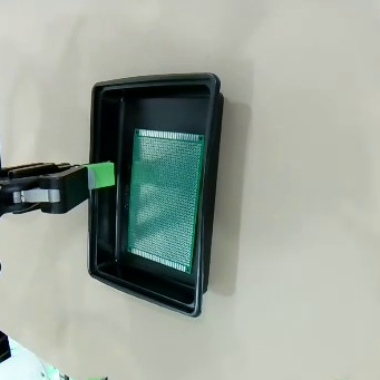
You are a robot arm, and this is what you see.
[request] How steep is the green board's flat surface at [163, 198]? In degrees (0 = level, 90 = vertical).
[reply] 0°
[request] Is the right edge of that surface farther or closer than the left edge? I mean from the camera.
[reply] closer
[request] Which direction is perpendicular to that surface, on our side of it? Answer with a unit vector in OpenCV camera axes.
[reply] x=-0.62, y=0.07, z=-0.78
